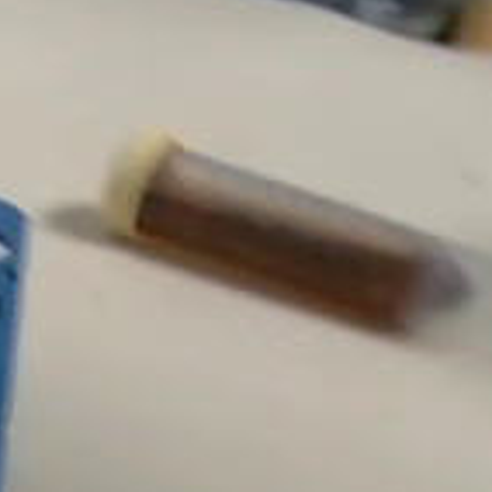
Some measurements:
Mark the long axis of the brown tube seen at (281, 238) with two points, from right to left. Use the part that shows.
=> (458, 303) and (113, 177)
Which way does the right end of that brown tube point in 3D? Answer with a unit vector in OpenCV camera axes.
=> (0.91, 0.38, -0.19)
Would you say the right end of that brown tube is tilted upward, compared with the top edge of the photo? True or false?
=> False.
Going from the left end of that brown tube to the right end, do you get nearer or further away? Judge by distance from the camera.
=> Nearer.
